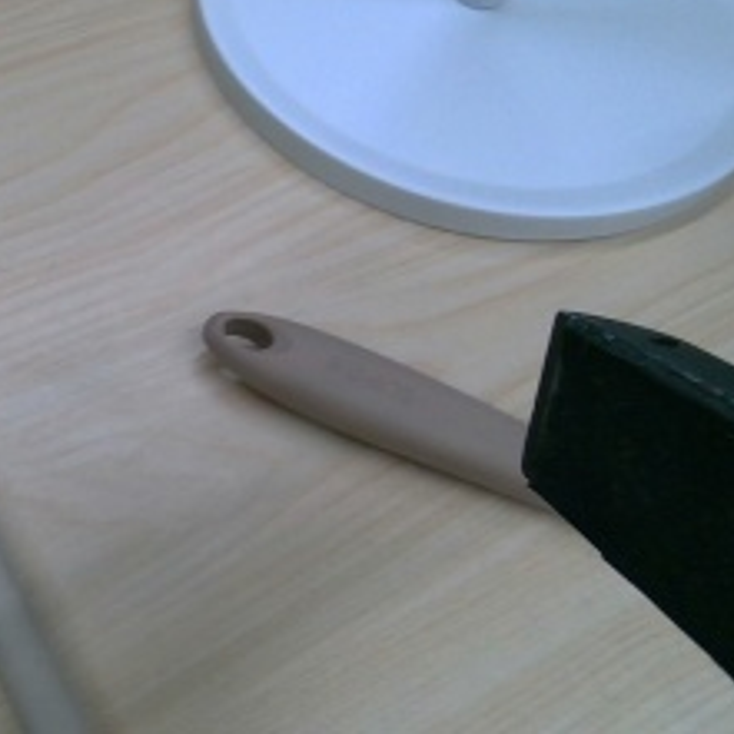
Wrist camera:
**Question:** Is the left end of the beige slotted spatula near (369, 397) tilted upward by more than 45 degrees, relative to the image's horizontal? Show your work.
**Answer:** Ends: left (204, 323); right (562, 484)
Result: No

